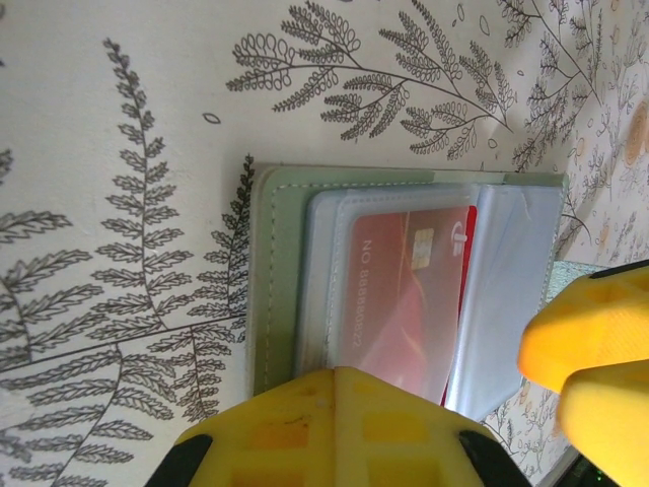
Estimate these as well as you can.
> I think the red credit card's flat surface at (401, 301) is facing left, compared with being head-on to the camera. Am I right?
No
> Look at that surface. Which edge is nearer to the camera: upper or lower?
Upper
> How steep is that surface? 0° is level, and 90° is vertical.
0°
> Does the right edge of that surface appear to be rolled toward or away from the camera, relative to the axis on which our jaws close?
Away
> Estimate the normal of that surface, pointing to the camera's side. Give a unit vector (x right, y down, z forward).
[0.64, 0.22, -0.73]
